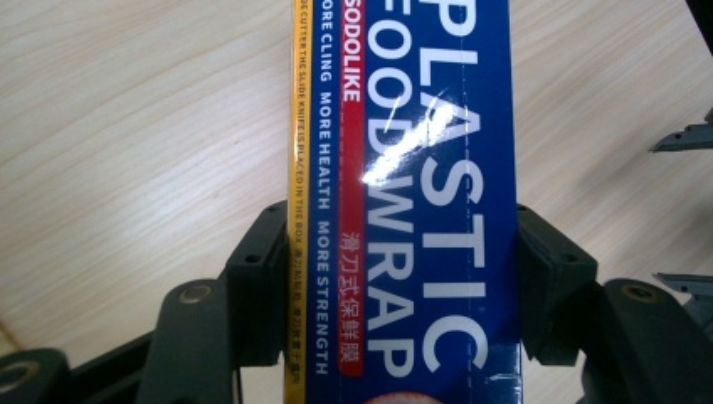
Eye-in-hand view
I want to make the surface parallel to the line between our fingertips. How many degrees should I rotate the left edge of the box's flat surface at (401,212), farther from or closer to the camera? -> turn it farther from the camera by 2°
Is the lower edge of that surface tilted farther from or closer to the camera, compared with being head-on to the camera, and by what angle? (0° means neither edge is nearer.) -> closer by 4°
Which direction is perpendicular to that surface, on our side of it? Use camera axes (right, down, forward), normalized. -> (0.04, -0.10, -0.99)
